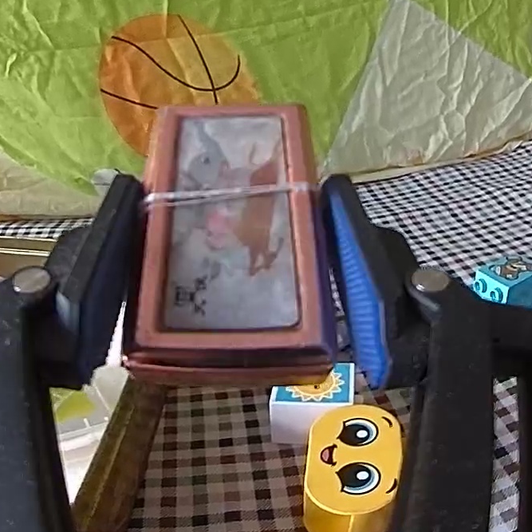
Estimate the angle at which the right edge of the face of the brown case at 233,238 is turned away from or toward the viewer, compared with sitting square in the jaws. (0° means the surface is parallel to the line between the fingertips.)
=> 1° toward.
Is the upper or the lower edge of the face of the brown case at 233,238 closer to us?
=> Lower.
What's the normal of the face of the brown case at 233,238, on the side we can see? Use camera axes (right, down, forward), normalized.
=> (0.05, -0.44, -0.90)
